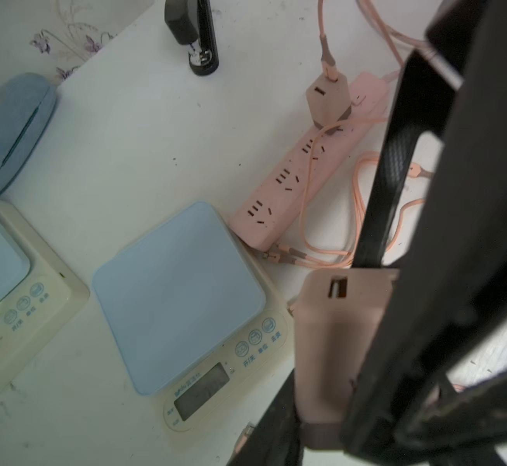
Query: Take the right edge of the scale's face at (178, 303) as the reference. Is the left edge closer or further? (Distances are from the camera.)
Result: Further.
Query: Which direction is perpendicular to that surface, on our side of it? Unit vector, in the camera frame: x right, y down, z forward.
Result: x=-0.37, y=-0.29, z=-0.88
